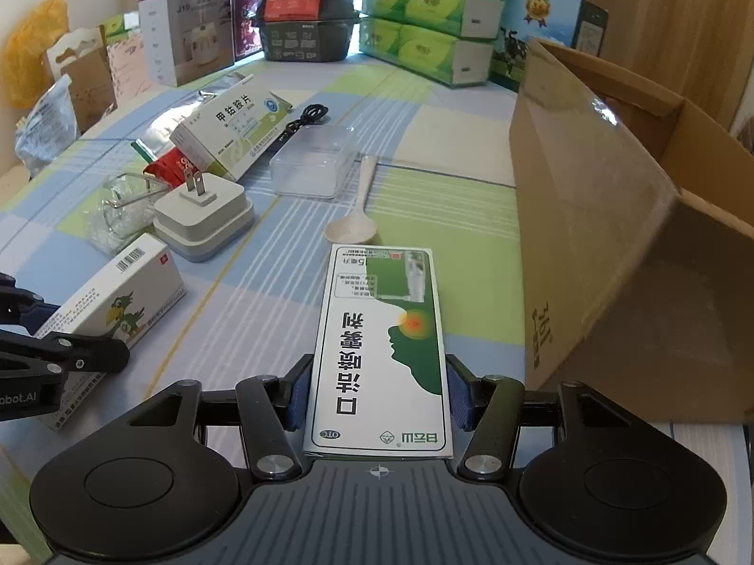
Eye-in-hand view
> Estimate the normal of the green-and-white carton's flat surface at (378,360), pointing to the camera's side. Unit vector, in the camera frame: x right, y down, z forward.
(0.02, -0.70, -0.72)
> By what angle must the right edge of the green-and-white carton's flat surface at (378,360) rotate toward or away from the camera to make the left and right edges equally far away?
turn it toward the camera by 2°
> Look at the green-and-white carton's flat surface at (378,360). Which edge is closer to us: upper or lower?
the lower edge
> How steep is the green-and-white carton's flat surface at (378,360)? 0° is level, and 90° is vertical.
4°
